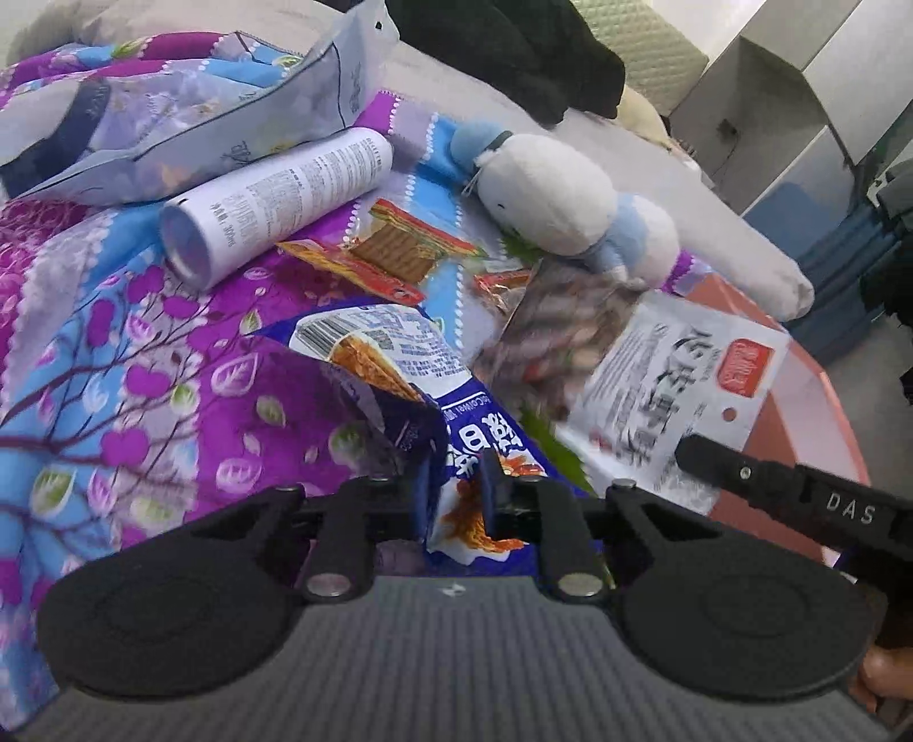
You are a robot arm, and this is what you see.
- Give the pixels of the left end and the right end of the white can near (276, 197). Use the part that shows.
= (171, 263) and (389, 143)
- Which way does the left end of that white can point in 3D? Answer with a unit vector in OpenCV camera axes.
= (-0.39, 0.63, -0.67)
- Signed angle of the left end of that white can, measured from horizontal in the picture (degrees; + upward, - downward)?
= -29
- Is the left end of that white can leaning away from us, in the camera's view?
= no
